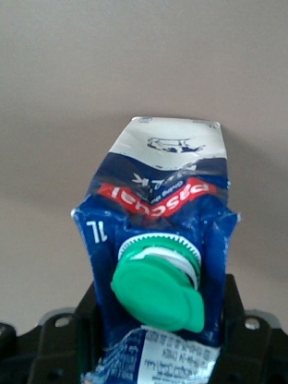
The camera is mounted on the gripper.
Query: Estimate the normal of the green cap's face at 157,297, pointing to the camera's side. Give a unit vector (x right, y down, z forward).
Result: [-0.29, 0.39, -0.87]
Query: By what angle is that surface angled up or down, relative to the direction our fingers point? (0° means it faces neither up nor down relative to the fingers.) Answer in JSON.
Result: {"direction": "down", "degrees": 12}
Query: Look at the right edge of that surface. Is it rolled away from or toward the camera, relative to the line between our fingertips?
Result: Toward.
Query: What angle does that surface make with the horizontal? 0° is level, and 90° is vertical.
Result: 9°.
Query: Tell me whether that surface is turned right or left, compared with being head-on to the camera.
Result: Left.
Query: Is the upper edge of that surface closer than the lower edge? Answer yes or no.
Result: Yes.
